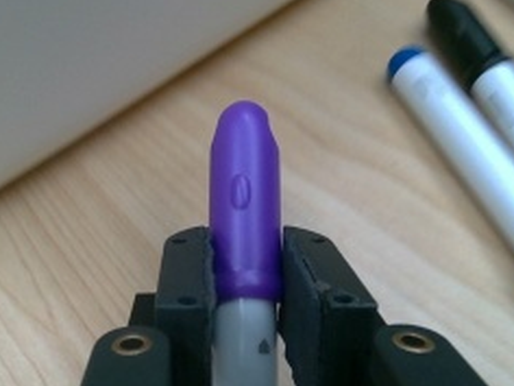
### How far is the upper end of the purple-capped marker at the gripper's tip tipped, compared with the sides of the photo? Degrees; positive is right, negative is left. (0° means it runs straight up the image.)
1

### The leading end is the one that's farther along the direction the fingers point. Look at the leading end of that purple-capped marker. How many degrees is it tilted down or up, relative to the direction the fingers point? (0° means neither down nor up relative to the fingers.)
55° up

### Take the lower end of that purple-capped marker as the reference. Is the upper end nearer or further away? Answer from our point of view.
further away

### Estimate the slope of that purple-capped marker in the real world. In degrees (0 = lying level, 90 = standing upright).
13°

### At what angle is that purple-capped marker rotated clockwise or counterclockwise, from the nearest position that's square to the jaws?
3° clockwise

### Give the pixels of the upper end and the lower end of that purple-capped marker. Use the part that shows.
(249, 101) and (244, 300)

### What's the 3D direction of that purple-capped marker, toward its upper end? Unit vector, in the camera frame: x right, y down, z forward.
(0.01, -0.93, 0.38)

